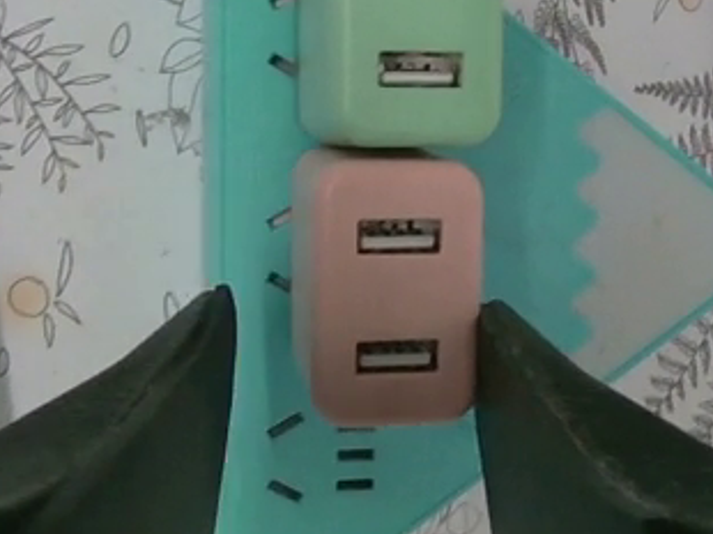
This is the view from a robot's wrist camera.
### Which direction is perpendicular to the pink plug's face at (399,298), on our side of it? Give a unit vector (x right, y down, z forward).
x=0.14, y=0.16, z=-0.98

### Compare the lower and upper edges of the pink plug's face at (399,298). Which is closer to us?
Upper.

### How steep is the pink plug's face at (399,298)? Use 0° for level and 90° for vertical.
14 degrees.

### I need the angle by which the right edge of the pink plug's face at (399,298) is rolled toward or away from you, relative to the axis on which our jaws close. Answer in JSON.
{"direction": "away", "degrees": 8}

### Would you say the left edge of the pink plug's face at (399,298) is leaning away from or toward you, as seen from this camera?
Toward.

